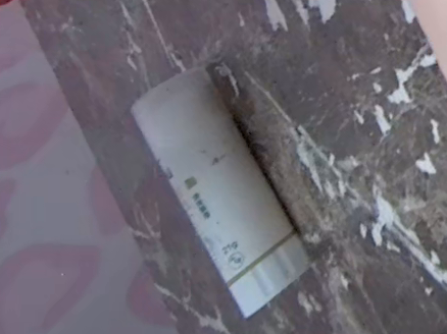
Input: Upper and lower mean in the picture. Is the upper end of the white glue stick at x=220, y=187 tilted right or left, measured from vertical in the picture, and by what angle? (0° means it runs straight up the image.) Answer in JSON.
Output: {"direction": "left", "degrees": 29}
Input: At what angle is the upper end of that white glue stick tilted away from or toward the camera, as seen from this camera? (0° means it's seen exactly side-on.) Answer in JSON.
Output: {"direction": "away", "degrees": 5}
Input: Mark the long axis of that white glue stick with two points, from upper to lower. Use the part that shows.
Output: x=162, y=83 and x=279, y=293
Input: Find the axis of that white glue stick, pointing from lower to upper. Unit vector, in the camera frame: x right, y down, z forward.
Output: [-0.52, -0.85, 0.09]
